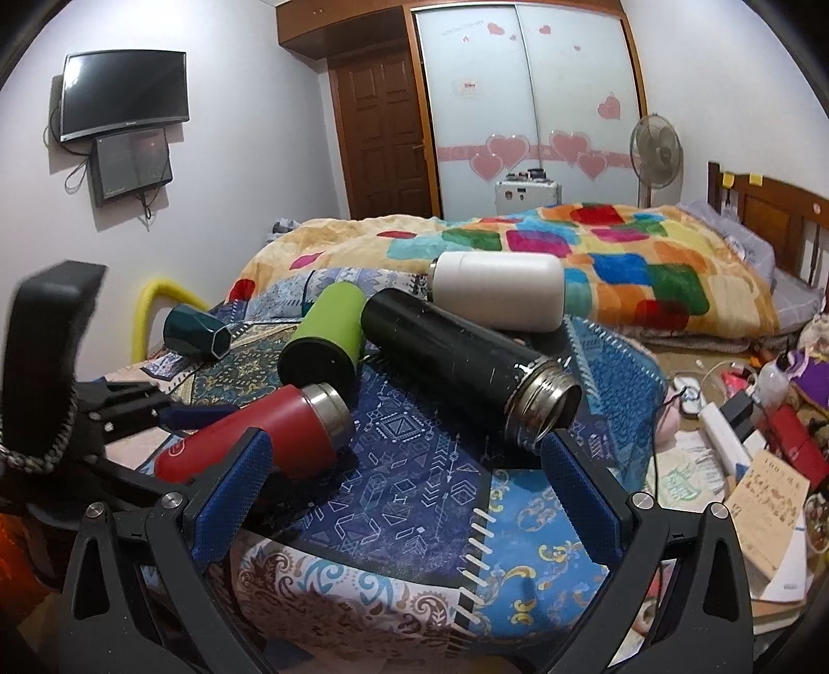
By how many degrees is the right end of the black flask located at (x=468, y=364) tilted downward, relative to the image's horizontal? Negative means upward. 33
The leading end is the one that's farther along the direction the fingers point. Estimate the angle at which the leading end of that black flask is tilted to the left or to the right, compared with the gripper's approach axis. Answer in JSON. {"direction": "left", "degrees": 33}
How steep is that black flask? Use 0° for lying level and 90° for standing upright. 1 degree
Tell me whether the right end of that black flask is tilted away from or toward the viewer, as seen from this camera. toward
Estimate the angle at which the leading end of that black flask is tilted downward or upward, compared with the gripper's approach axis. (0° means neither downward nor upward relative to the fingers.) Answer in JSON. {"direction": "up", "degrees": 12}
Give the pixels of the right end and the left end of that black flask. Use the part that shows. (x=567, y=429) and (x=368, y=299)
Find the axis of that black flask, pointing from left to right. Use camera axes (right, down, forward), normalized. x=0.55, y=0.37, z=-0.74
